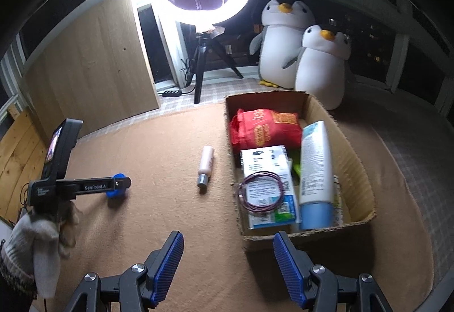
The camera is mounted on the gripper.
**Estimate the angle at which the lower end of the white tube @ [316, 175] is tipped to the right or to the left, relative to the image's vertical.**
2° to the right

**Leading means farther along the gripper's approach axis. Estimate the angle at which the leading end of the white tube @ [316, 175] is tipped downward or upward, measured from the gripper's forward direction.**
57° upward

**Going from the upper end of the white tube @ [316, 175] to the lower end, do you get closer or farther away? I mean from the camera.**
closer

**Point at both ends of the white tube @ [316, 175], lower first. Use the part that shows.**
[315, 230] and [311, 121]

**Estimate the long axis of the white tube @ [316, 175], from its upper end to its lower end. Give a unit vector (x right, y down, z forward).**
(-0.16, 0.86, -0.48)

